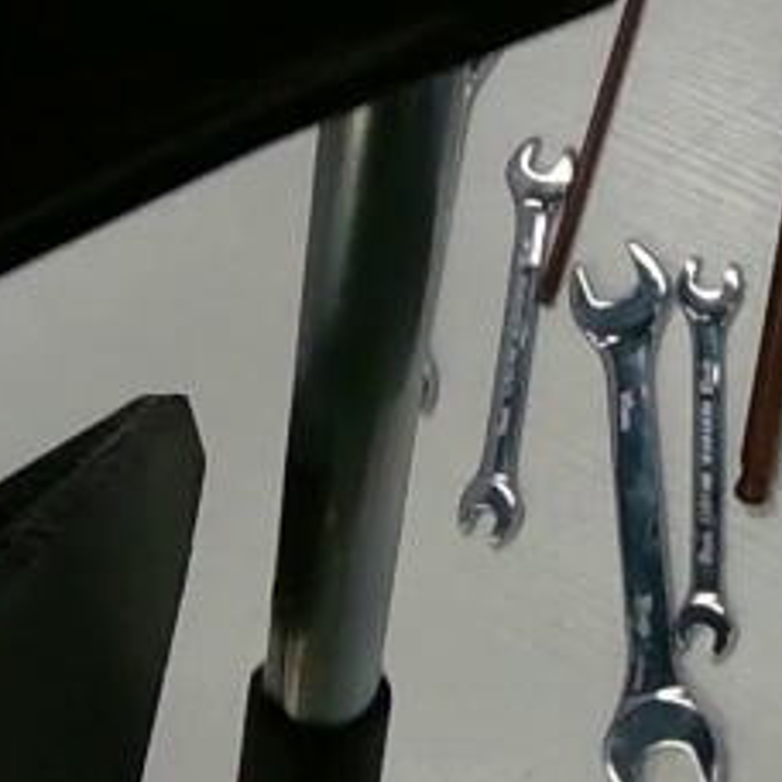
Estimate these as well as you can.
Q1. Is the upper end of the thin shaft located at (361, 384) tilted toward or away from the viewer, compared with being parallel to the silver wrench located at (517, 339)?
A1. Toward.

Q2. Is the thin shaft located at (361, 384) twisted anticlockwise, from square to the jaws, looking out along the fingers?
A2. No.

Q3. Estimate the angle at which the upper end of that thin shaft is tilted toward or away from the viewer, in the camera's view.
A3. Toward by 33°.

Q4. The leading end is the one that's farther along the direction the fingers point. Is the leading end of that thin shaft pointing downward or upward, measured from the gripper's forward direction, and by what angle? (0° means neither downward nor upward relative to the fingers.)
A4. Up by 66°.

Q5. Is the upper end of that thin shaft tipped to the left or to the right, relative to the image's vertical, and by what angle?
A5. Right by 7°.

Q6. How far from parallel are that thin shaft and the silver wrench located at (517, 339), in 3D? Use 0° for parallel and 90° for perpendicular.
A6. 38°.

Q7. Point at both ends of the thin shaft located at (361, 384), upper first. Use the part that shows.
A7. (398, 61) and (322, 723)

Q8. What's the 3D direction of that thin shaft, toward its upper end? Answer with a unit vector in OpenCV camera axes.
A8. [0.10, -0.85, -0.52]

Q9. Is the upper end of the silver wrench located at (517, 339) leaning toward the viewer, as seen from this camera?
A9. No.

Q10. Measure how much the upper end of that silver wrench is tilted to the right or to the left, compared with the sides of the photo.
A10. Right by 8°.

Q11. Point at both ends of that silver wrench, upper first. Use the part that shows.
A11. (547, 140) and (487, 542)

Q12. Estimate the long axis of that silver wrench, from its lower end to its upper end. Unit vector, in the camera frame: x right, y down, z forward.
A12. [0.16, -0.98, 0.11]

